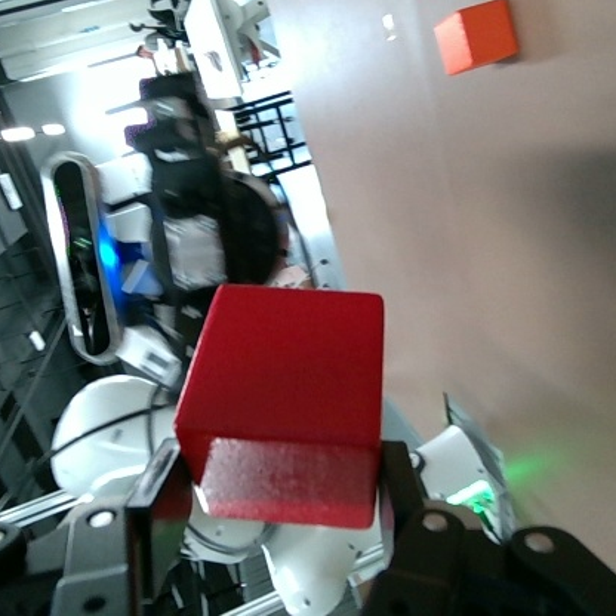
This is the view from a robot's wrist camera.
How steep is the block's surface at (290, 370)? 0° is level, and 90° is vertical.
82°
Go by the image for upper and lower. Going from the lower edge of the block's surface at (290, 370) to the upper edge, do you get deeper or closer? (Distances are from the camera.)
Deeper
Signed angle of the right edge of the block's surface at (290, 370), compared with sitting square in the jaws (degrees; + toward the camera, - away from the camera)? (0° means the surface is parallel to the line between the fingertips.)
-1
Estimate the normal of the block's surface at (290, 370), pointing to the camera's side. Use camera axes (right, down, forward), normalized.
x=0.00, y=-0.70, z=-0.72
